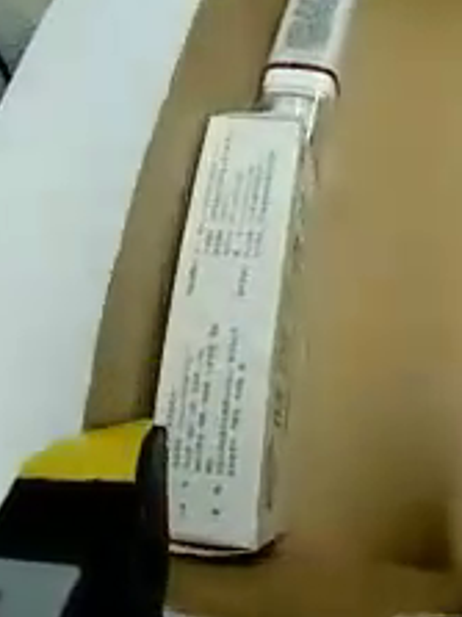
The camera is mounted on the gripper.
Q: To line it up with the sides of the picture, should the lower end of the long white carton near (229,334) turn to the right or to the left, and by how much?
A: Turn it to the right by 6 degrees.
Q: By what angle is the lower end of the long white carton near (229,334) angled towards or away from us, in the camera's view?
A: Towards us by 15 degrees.
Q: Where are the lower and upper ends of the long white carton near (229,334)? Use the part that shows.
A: (214,554) and (257,113)
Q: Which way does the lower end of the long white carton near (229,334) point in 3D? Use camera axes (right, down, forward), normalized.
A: (-0.11, 0.96, -0.27)
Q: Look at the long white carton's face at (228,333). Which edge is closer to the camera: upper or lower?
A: The lower edge.
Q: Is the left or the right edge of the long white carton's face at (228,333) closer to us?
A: The right edge.
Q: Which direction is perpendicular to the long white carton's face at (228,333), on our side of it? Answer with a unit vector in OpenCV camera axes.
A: (-0.17, -0.29, -0.94)
